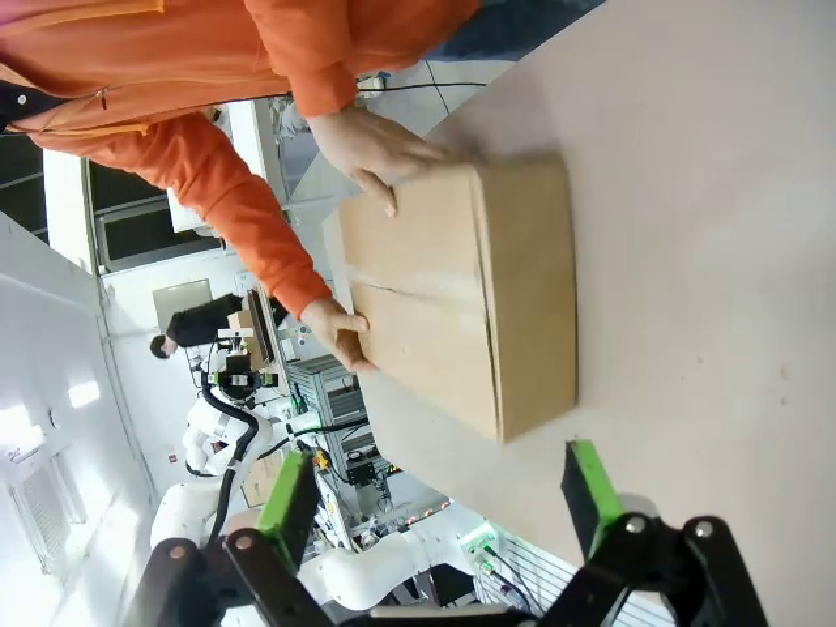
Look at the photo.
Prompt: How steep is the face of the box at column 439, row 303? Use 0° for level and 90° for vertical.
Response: 1°.

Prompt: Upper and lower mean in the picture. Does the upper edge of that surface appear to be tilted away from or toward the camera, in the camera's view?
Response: Toward.

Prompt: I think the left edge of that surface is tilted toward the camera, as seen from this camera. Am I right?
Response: No.

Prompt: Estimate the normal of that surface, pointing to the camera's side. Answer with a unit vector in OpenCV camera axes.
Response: x=-0.87, y=0.25, z=-0.43

